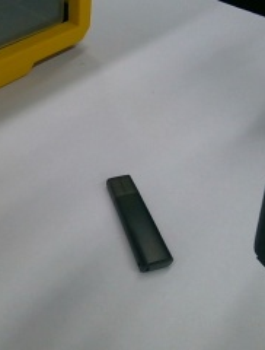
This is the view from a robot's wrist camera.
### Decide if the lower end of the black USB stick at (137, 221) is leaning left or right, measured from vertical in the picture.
Right.

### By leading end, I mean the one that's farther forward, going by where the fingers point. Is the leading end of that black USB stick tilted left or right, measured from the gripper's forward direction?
Left.

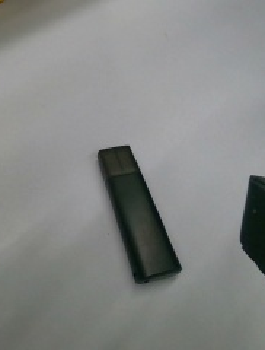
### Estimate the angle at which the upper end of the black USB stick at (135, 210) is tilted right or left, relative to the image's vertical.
20° left.

